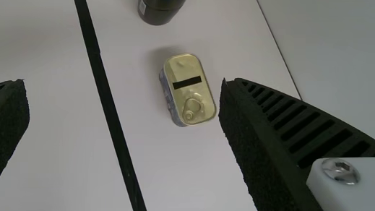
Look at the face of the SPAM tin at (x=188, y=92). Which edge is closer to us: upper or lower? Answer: The lower edge
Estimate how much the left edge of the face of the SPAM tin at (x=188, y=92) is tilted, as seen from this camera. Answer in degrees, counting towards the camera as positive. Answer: 16
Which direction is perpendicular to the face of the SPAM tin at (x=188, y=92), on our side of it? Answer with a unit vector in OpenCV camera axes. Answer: x=0.27, y=-0.18, z=-0.95
